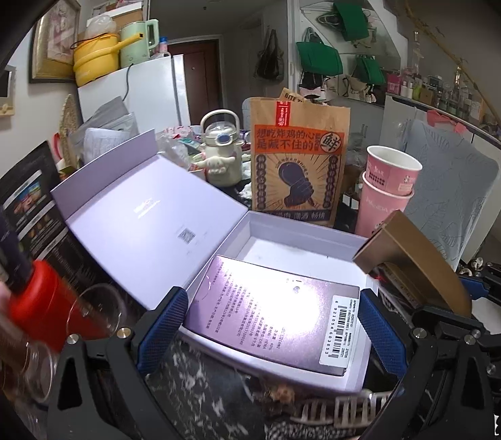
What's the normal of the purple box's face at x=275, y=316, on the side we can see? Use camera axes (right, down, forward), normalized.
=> [-0.16, -0.66, -0.73]
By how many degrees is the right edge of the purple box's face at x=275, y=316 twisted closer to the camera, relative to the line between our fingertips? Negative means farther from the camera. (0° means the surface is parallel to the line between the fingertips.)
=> 6
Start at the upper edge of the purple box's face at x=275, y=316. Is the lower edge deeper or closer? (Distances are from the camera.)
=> closer
